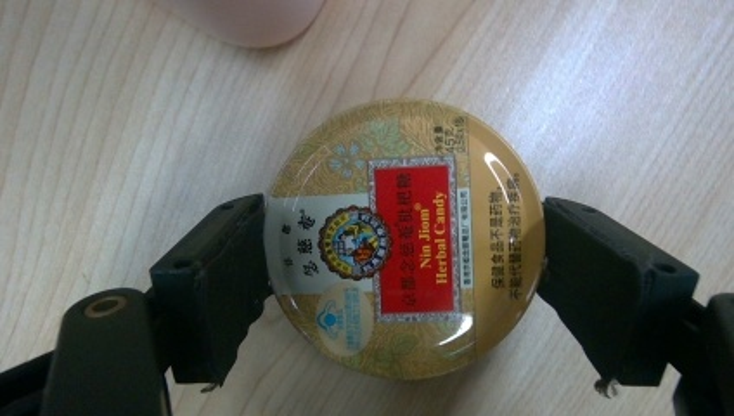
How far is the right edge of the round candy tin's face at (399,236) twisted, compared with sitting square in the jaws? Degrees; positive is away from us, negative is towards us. -5
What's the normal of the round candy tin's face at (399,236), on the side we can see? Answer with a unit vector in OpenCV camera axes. (-0.08, 0.06, -0.99)
